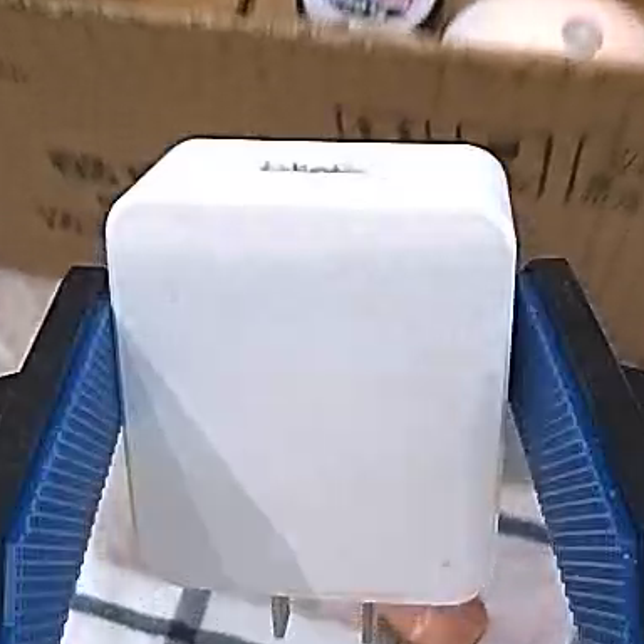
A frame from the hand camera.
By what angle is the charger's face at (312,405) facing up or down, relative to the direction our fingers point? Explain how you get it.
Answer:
Normal (right, down, forward): [-0.13, 0.37, -0.92]
Fingers: [-0.01, -0.52, 0.85]
Result: 10 degrees up
